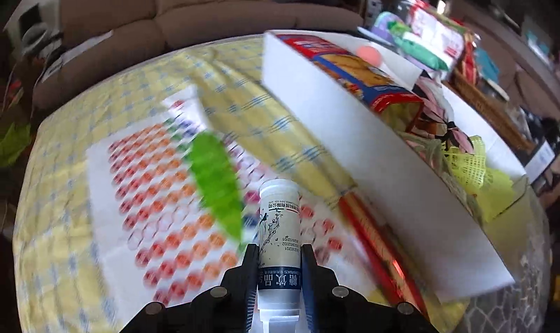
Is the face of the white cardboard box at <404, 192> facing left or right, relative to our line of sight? left
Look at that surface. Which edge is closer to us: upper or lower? upper
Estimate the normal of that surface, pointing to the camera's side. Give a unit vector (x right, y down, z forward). x=-0.86, y=0.45, z=-0.24
